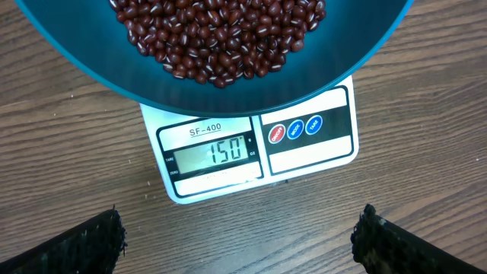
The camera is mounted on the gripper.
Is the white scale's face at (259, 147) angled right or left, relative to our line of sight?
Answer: right
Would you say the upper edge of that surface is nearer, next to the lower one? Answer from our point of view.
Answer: yes
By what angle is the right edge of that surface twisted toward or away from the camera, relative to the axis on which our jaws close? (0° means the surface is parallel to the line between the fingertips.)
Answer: away by 6°
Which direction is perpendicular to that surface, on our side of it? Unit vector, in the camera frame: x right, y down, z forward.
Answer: (0.10, 0.22, -0.97)
